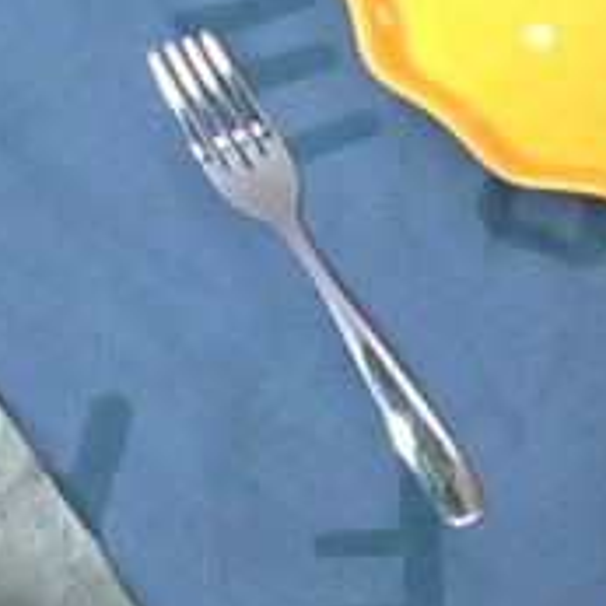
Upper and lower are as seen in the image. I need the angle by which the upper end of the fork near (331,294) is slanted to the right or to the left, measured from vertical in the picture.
32 degrees to the left.

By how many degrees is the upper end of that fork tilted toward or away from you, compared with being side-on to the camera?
23 degrees away from me.

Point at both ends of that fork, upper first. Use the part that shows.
(171,41) and (474,520)

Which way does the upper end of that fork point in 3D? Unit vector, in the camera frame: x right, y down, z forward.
(-0.45, -0.81, 0.39)

